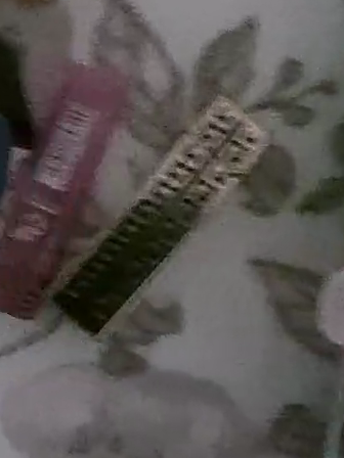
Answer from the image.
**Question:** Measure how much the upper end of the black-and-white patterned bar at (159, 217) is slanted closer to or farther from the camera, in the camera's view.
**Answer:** 0°

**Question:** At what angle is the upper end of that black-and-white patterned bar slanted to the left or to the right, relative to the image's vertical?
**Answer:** to the right by 39°

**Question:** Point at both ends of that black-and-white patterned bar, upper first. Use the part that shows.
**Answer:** (245, 110) and (71, 321)

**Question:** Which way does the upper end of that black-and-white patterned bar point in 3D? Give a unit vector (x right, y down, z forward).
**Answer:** [0.62, -0.79, 0.00]

